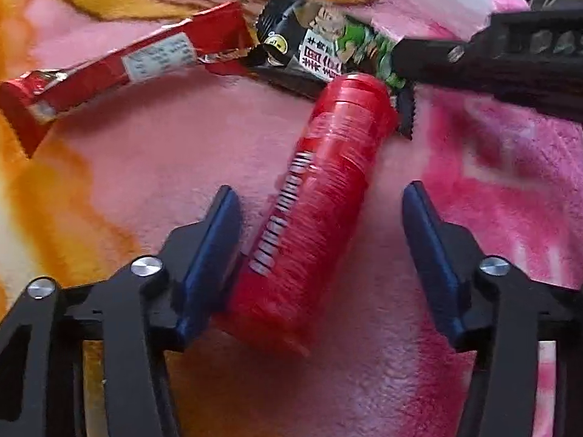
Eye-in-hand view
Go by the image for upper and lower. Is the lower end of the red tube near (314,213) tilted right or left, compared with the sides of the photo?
left
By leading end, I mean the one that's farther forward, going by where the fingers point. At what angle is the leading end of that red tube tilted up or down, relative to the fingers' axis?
up by 34°
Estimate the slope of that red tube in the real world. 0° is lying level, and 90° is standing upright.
7°
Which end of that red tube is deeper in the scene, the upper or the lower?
the upper end
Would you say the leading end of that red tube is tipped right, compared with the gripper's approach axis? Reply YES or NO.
YES
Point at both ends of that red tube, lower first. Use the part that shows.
(254,347) and (370,75)
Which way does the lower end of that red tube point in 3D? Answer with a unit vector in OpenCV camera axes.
[-0.39, 0.85, -0.35]
